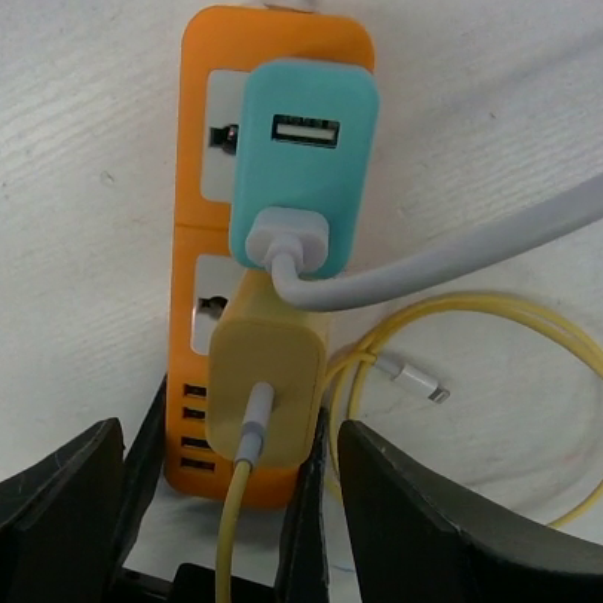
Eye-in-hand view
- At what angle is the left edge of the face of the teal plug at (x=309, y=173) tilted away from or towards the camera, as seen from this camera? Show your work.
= Normal (right, down, forward): x=-0.06, y=0.37, z=-0.93
Result: 3° away from the camera.
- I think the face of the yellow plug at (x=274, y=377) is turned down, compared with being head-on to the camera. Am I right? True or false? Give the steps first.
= Normal (right, down, forward): x=-0.04, y=0.38, z=-0.92
Result: True.
